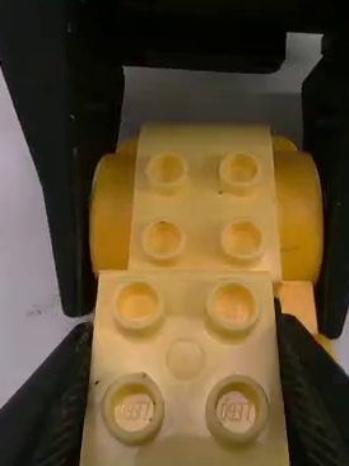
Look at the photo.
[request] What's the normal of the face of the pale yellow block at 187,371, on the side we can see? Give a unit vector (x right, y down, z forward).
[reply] x=-0.02, y=-0.51, z=-0.86
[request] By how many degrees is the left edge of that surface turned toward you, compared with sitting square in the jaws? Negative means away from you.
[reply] 0
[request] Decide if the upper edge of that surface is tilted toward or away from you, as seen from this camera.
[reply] away
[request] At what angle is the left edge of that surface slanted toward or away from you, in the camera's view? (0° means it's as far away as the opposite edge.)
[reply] 0 deg
